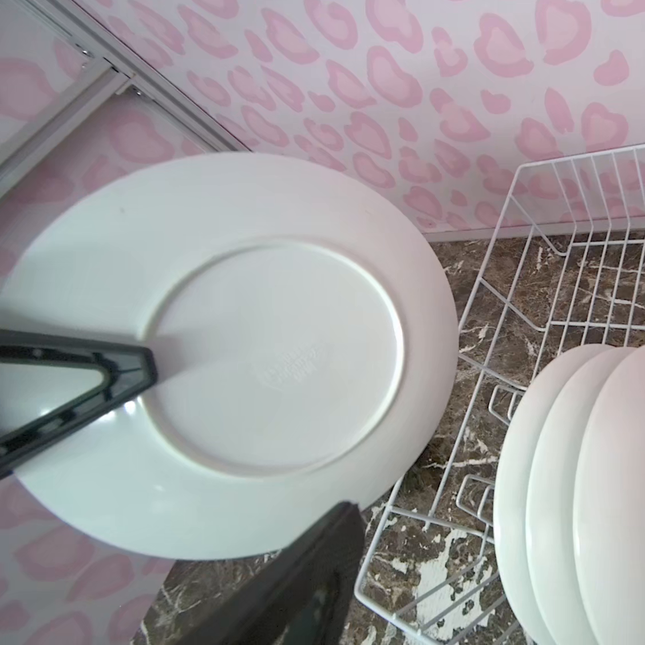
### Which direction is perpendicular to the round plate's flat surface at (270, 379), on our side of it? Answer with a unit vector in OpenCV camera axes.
x=-0.03, y=0.07, z=-1.00

